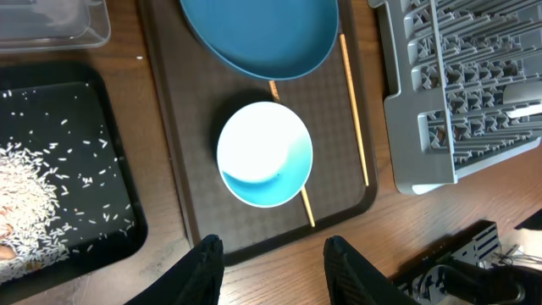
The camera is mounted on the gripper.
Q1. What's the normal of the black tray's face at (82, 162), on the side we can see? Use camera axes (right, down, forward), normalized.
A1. x=0.46, y=-0.02, z=-0.89

